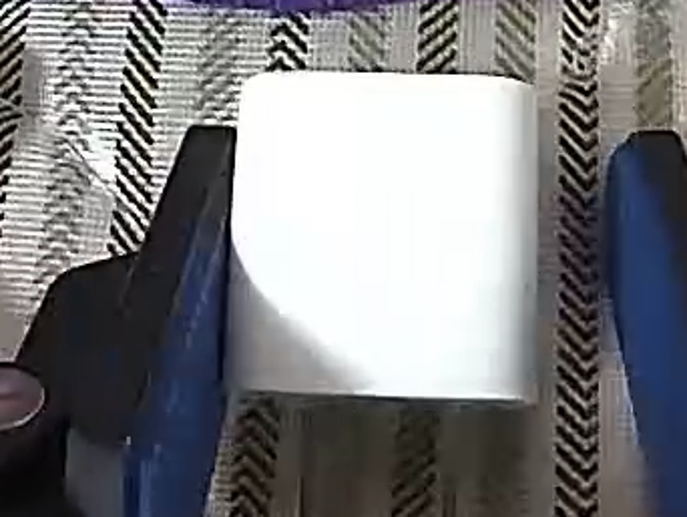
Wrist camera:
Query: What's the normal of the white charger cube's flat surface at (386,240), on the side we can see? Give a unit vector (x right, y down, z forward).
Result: x=-0.15, y=-0.05, z=-0.99
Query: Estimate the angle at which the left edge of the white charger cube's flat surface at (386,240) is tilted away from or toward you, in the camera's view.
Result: Away by 7°
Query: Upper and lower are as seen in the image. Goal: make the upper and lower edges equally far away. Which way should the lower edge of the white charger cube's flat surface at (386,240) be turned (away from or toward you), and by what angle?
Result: Turn it away from me by 4°
